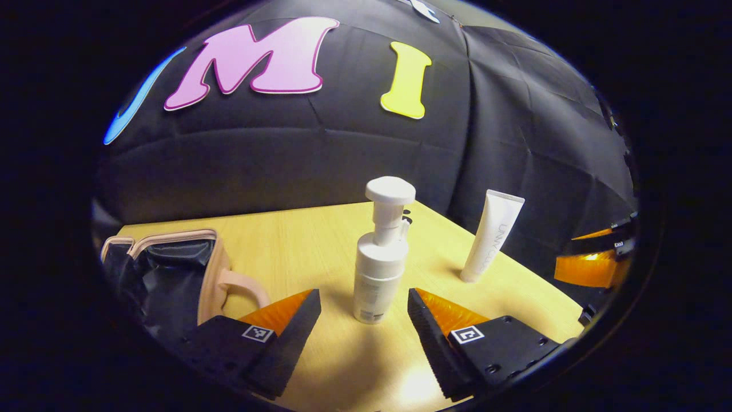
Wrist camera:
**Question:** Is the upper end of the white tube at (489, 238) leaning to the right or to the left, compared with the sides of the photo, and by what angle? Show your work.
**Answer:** Ends: upper (505, 192); lower (467, 282)
Result: Right by 23°.

